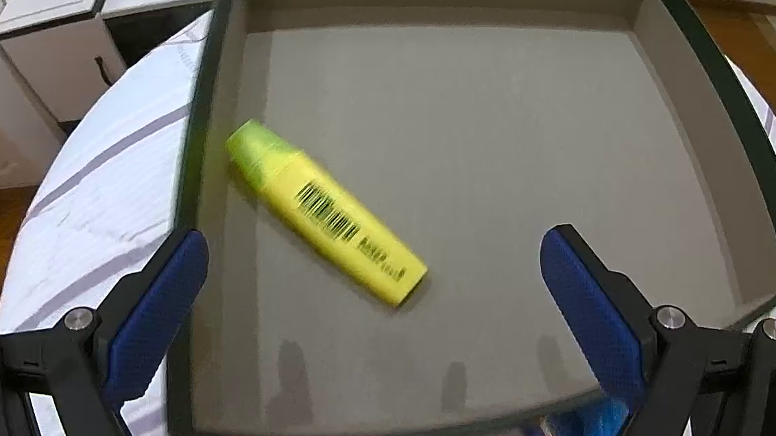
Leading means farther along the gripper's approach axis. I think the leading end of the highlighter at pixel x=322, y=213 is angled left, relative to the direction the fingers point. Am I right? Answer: Yes.
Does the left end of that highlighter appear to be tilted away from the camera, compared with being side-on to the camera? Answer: Yes.
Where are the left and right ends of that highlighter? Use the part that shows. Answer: x=234, y=131 and x=414, y=290
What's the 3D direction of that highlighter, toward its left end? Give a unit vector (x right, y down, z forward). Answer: x=-0.76, y=-0.64, z=0.10
